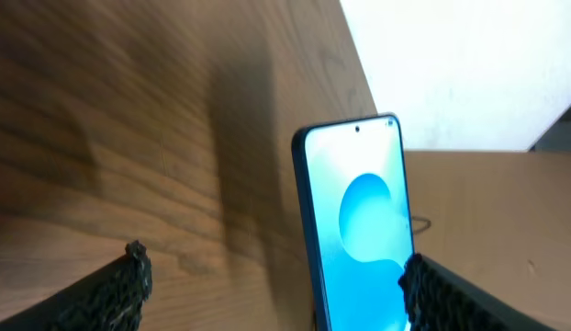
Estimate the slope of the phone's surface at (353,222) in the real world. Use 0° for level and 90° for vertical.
31°
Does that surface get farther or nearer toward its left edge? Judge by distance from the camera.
Nearer
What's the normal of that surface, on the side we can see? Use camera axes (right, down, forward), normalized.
(0.56, 0.04, -0.83)
